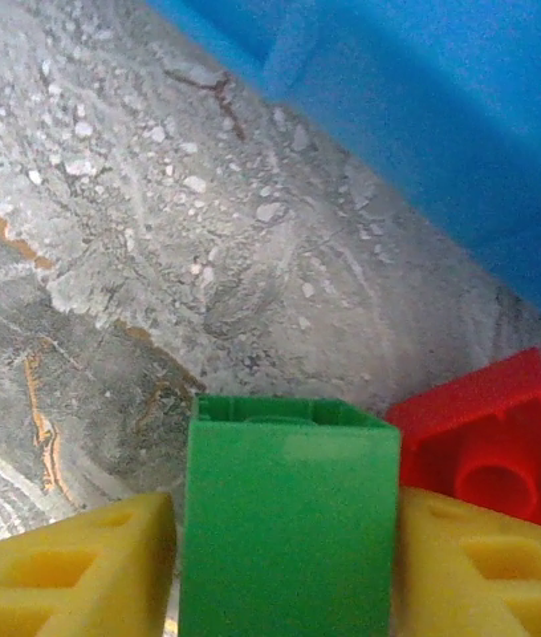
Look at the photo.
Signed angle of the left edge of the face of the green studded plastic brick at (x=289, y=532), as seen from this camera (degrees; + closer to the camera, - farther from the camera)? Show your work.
Normal (right, down, forward): (0.12, 0.03, -0.99)
Result: 10
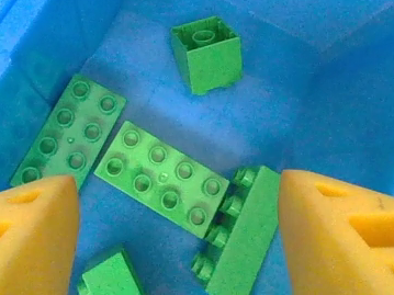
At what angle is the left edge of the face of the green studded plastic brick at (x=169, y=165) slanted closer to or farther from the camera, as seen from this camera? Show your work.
Normal (right, down, forward): (0.13, -0.04, -0.99)
Result: closer to the camera by 4°
